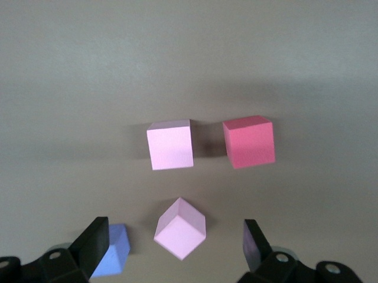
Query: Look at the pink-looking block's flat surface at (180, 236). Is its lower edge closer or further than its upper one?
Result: further
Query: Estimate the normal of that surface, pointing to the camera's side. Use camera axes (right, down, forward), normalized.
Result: x=0.02, y=0.22, z=-0.98
